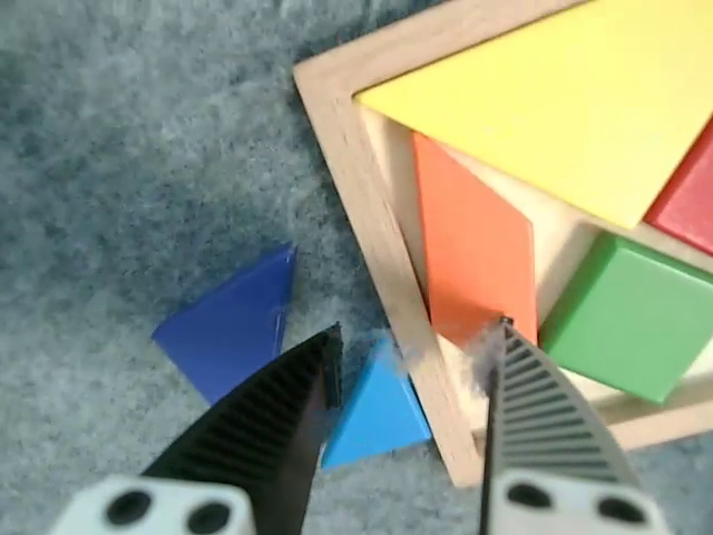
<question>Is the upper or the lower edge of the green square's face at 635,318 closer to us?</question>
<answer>Upper.</answer>
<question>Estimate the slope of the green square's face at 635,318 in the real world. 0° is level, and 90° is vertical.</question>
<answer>0 degrees.</answer>
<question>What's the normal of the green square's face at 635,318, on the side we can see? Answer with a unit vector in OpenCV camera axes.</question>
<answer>x=-0.07, y=0.36, z=-0.93</answer>
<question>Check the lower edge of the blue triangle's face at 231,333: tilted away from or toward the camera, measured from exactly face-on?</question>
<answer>Away.</answer>
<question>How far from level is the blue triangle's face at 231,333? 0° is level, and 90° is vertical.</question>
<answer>0 degrees.</answer>
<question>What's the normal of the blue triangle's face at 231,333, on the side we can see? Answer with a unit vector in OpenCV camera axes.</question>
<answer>x=-0.06, y=0.36, z=-0.93</answer>
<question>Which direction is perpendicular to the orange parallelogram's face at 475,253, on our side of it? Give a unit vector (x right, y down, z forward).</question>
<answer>x=-0.06, y=0.34, z=-0.94</answer>
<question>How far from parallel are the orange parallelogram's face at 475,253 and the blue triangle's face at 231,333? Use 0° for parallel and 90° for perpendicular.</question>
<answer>1 degree.</answer>
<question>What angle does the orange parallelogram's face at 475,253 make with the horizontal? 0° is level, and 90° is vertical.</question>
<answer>1 degree.</answer>
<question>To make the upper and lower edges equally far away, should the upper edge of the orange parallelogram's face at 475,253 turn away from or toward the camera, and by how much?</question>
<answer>Turn it away from the camera by 19 degrees.</answer>
